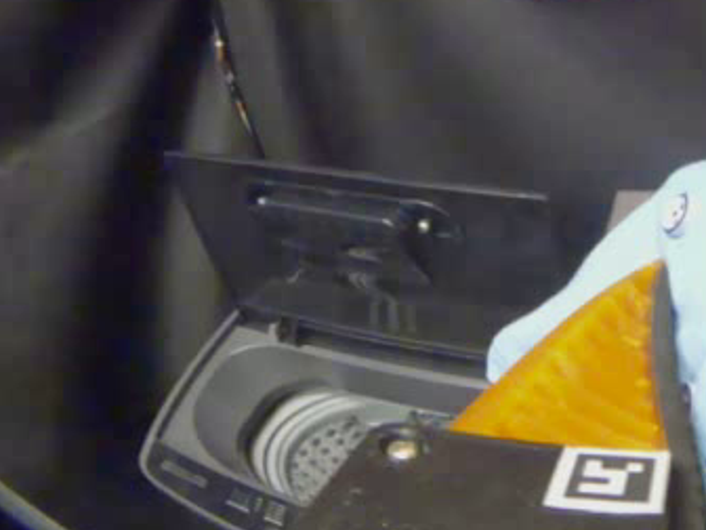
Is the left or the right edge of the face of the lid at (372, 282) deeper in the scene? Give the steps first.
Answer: Normal (right, down, forward): x=-0.42, y=0.63, z=-0.65
Result: Left
